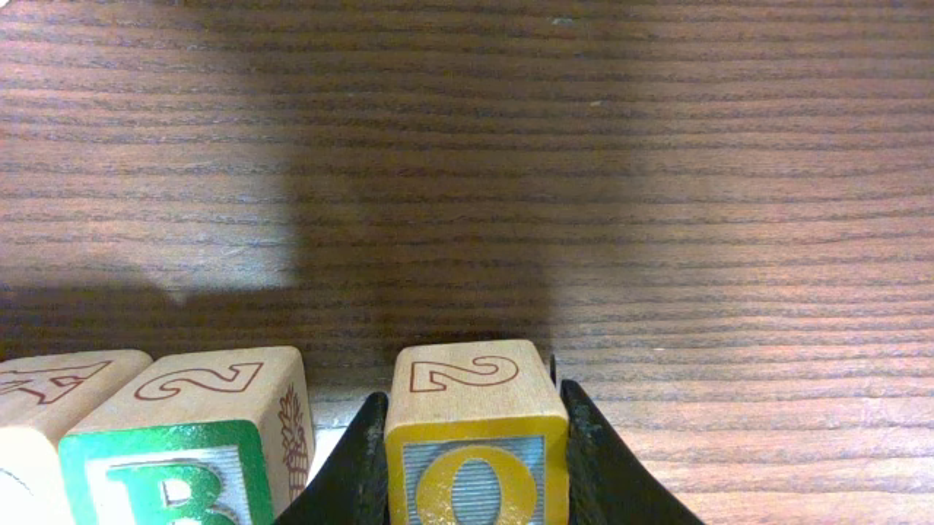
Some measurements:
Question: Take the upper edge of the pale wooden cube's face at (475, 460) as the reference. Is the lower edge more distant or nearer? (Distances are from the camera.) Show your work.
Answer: Normal (right, down, forward): [0.07, 0.18, -0.98]
Result: More distant.

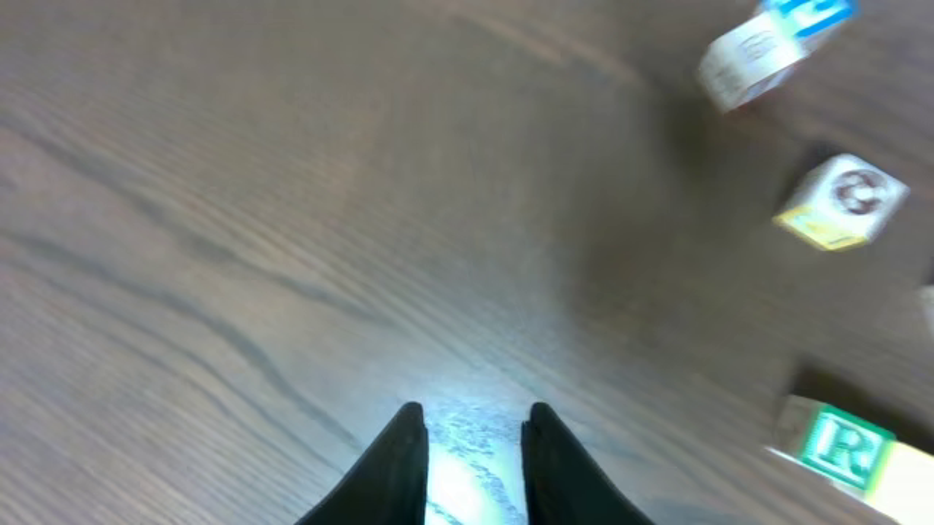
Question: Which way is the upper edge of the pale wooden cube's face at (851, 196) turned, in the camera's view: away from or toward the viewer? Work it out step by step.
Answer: Normal (right, down, forward): [-0.19, -0.14, -0.97]
Result: Away from the viewer.

